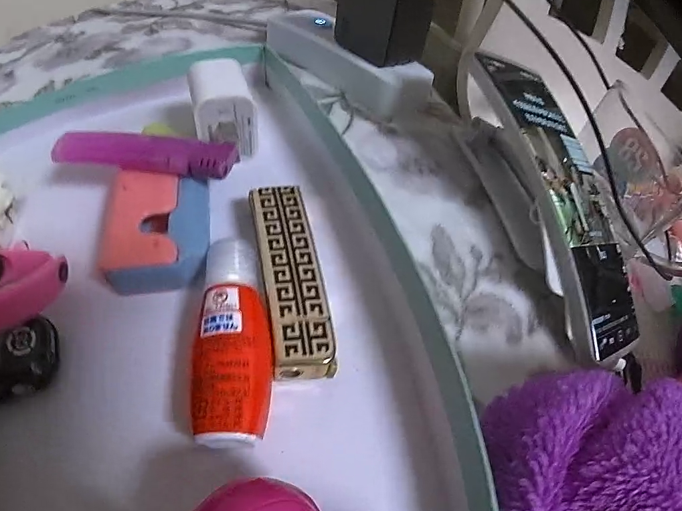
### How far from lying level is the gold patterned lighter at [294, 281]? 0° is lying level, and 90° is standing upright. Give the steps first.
Ends: upper [270, 185]; lower [312, 379]
Axis, lower to upper (right, down, forward): x=-0.21, y=-0.79, z=0.57
Up: x=0.19, y=-0.58, z=-0.79
Result: 2 degrees

